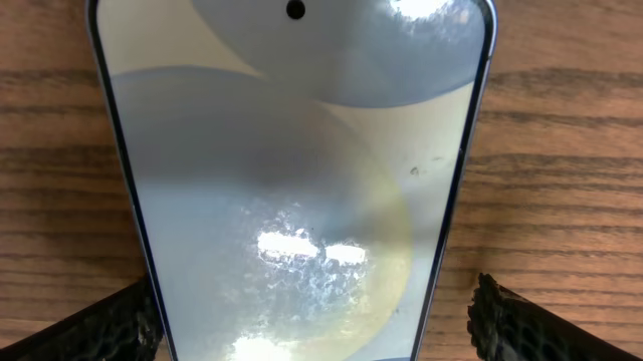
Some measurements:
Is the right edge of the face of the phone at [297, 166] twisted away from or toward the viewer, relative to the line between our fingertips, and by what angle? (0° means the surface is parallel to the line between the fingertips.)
Away by 3 degrees
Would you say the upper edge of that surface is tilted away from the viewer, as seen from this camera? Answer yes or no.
No
